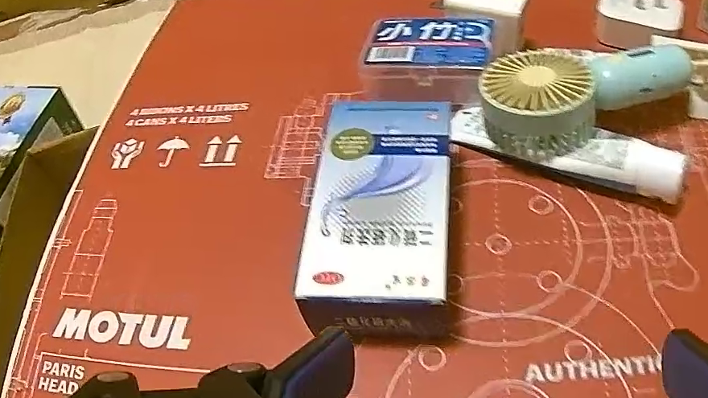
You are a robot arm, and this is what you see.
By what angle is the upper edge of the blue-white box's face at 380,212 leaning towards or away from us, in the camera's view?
37 deg away
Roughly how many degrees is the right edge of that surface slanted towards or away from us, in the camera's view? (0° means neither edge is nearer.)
8 deg towards
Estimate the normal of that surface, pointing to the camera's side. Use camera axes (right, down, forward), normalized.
x=-0.15, y=-0.61, z=-0.78
